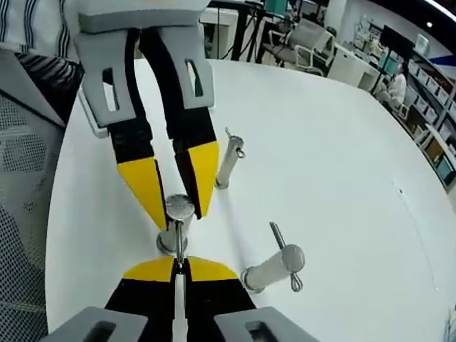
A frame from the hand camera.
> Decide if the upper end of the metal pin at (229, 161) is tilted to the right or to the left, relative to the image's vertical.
to the right
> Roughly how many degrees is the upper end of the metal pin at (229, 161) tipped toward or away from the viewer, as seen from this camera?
43° toward the viewer
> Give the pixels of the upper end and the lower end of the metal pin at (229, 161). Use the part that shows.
(240, 133) and (218, 189)
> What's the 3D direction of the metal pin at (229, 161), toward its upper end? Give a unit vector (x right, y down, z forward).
[0.28, -0.65, -0.70]
